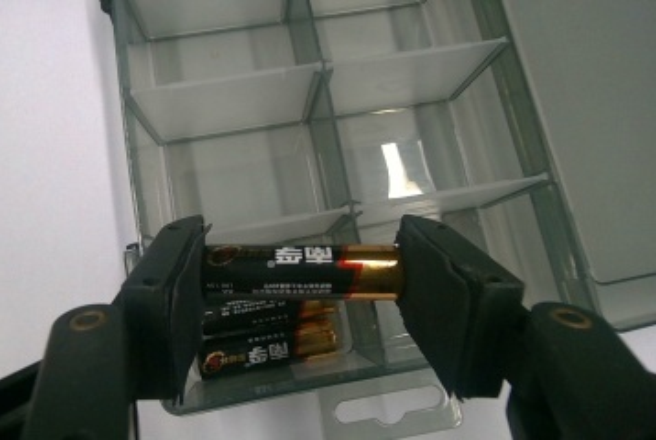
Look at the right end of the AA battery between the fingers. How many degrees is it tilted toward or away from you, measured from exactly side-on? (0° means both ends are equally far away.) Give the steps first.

Ends: right x=403, y=275; left x=202, y=272
Axis, left to right (right, down, forward): (0.99, 0.02, 0.15)
Result: 5 degrees away from me

